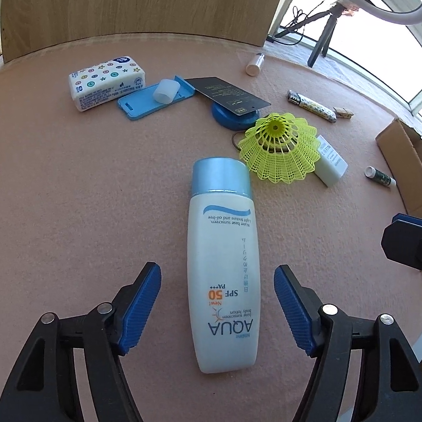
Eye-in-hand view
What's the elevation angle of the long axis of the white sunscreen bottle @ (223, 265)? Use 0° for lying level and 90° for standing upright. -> 2 deg
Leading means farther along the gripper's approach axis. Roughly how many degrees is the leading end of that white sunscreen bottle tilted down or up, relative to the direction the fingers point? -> up by 55 deg
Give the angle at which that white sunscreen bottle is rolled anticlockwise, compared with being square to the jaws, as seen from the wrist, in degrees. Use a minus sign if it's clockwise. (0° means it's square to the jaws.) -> 4
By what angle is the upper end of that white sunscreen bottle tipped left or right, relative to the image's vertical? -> left by 4 deg
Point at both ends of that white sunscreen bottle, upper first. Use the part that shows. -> (216, 157) and (229, 373)
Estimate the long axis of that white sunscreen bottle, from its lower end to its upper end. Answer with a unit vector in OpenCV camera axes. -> [-0.05, -0.94, 0.33]
